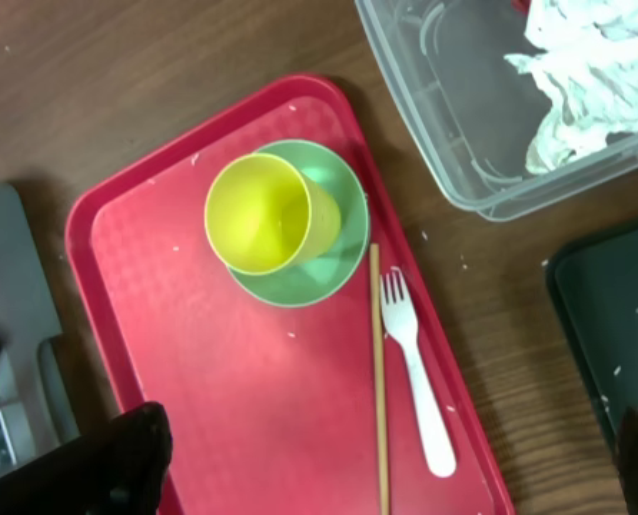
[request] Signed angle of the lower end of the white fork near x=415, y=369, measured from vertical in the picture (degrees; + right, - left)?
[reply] 16
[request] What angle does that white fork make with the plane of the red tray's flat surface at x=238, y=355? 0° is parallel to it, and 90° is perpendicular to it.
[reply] 2°
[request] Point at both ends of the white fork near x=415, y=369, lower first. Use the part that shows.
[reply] x=447, y=477 and x=387, y=271
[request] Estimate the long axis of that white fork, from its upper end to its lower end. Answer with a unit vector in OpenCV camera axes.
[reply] [0.27, 0.96, -0.07]
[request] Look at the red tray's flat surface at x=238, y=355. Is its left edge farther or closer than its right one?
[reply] Farther
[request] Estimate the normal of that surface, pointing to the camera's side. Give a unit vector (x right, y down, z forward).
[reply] [-0.40, 0.02, -0.92]
